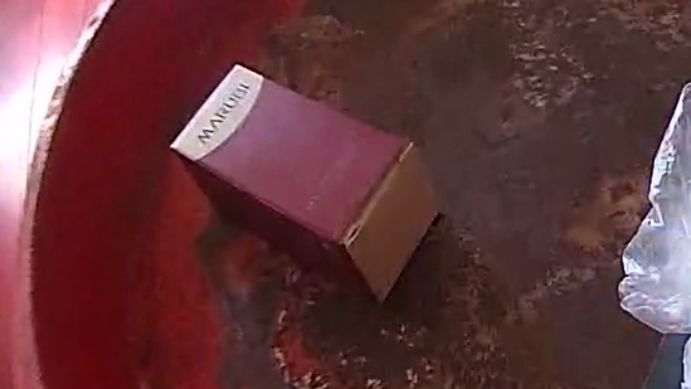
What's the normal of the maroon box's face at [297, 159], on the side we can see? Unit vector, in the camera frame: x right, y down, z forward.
(-0.37, -0.53, -0.77)
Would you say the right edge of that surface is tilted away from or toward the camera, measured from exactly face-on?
toward the camera
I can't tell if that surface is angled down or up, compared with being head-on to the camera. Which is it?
up
